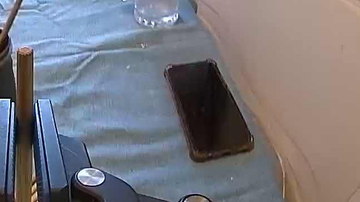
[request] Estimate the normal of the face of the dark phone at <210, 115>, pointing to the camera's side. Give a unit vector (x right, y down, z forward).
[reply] x=0.08, y=-0.71, z=-0.70
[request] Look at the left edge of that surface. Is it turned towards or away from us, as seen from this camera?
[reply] Towards
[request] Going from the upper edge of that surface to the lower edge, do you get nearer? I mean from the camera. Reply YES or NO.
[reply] YES
